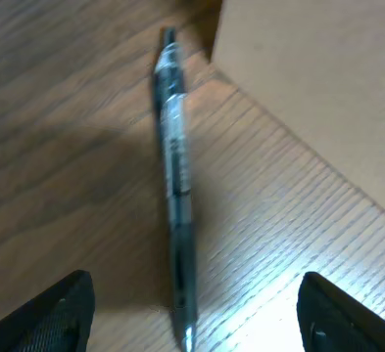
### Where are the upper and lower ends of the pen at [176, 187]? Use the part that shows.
[165, 28] and [189, 351]

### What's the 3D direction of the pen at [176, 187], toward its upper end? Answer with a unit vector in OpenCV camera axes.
[-0.08, -0.99, 0.08]

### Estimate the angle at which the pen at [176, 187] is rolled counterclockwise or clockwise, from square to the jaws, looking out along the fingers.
Counterclockwise by 6 deg.

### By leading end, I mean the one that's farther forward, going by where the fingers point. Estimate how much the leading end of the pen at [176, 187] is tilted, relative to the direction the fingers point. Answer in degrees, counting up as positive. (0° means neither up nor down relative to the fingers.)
59

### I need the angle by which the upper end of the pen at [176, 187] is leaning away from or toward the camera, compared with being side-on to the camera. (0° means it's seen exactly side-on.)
Away by 4 deg.

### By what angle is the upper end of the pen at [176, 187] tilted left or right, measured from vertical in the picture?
Left by 4 deg.

